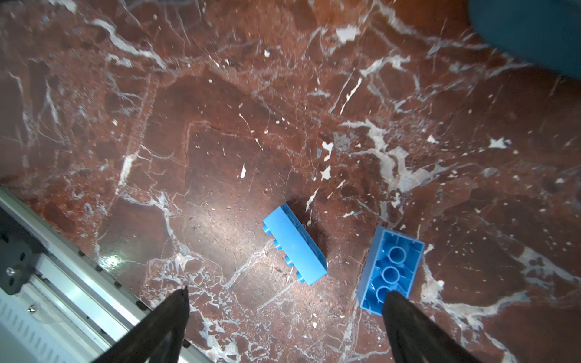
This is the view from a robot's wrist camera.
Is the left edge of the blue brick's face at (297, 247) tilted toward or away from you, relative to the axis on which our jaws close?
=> Away
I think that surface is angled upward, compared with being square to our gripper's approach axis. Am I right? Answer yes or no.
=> Yes
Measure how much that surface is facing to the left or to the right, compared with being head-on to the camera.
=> 7 deg left
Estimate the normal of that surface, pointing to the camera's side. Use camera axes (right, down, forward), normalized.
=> x=-0.14, y=0.00, z=-0.99
